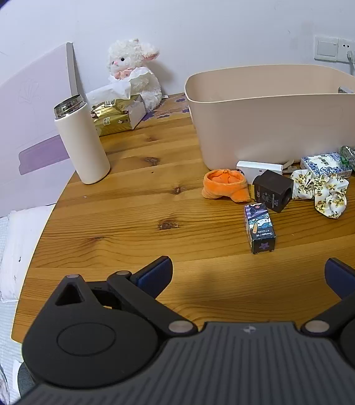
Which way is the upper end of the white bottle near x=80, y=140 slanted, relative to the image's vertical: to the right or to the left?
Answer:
Left
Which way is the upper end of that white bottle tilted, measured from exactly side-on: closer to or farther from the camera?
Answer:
Closer
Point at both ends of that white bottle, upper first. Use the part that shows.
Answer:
x=66, y=99 and x=98, y=180
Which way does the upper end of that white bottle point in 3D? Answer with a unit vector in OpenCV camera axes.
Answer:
(-0.22, -0.71, -0.67)
